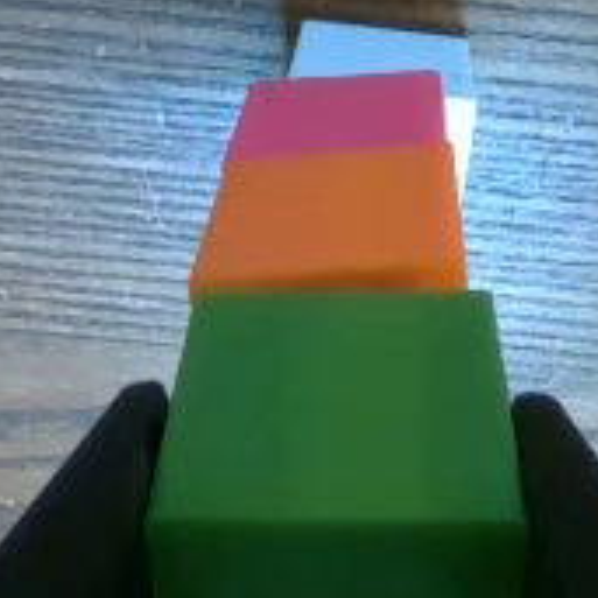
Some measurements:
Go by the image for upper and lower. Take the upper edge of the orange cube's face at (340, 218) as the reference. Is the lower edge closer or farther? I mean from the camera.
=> Closer.
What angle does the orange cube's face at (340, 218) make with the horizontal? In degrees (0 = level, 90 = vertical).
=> 87°.
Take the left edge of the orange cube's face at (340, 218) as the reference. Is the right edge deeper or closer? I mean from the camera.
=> Closer.
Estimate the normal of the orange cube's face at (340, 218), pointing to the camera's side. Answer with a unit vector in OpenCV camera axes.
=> (-0.09, -0.83, -0.55)
